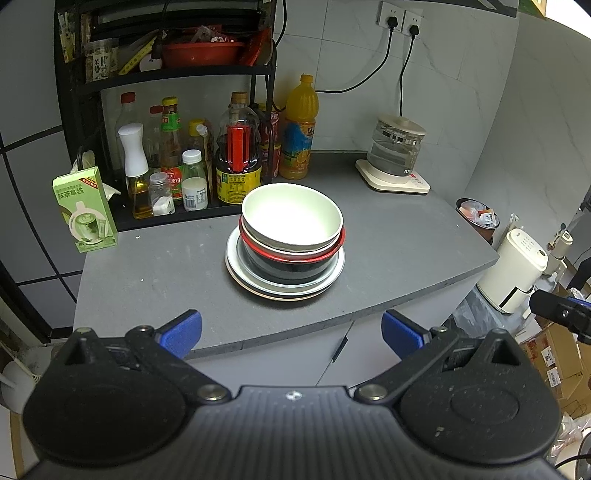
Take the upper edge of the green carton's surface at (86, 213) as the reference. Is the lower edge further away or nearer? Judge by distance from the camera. Further away
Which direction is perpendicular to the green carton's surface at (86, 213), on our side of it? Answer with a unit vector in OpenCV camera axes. x=0.43, y=0.63, z=-0.64
